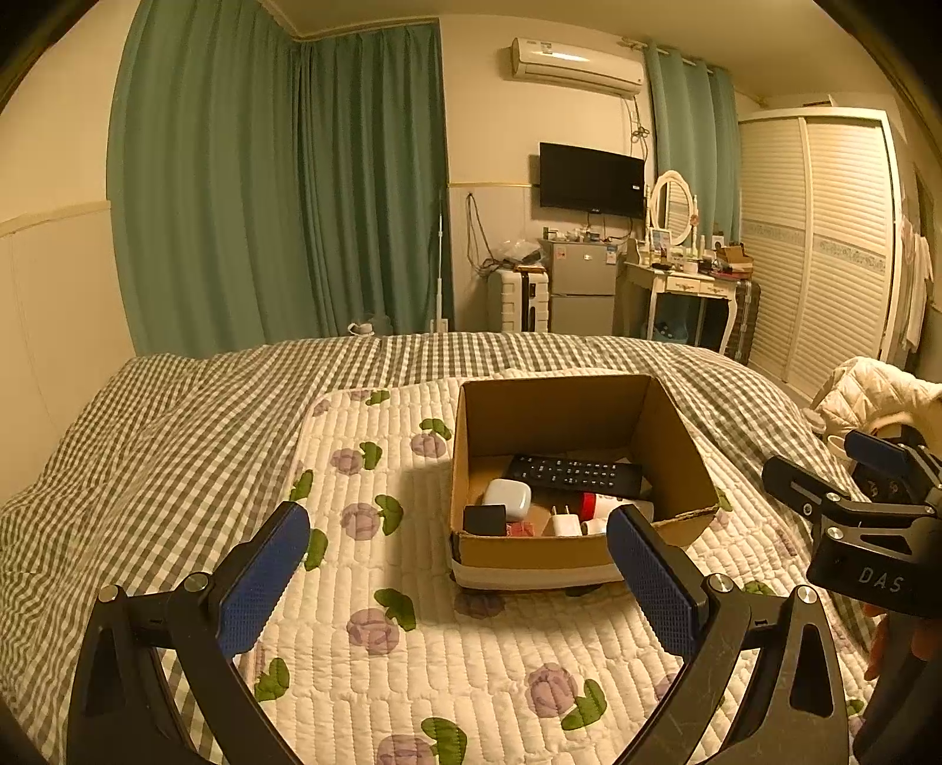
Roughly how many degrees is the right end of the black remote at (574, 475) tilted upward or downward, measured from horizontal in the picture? 7° down.
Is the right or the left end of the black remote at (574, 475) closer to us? Right.
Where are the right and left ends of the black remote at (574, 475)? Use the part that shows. (642, 483) and (506, 466)
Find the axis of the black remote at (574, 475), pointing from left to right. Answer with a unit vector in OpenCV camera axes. x=0.89, y=0.03, z=-0.46
